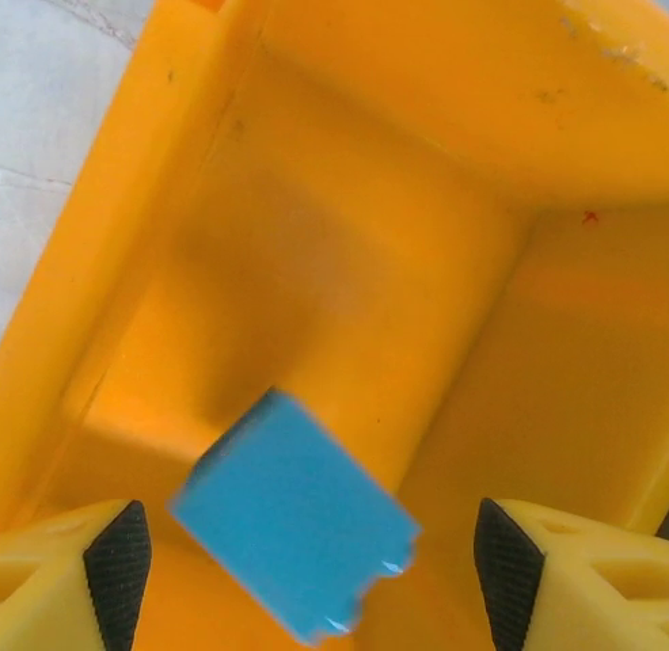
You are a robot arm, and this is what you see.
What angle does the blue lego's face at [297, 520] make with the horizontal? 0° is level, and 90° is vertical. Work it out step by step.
Normal (right, down, forward): (0.05, -0.29, -0.96)
Up: (0.23, 0.17, -0.96)
Result: 29 degrees.
